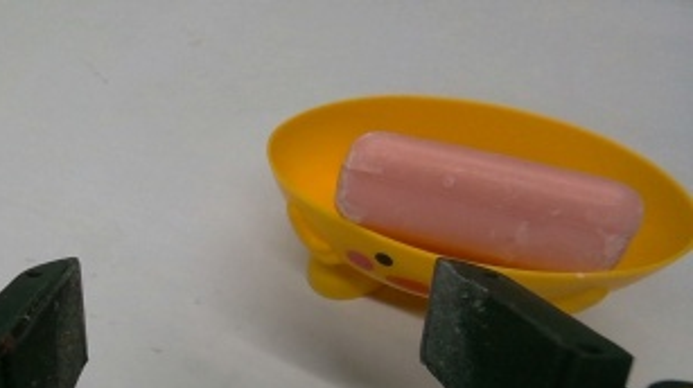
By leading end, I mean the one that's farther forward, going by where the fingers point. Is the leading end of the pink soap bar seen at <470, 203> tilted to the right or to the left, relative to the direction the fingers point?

left

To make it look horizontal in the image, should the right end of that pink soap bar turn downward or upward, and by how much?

turn it up by 13 degrees

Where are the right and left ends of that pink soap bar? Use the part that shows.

<632, 239> and <341, 173>

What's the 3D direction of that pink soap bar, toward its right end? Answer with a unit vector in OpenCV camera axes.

x=0.97, y=0.25, z=-0.06

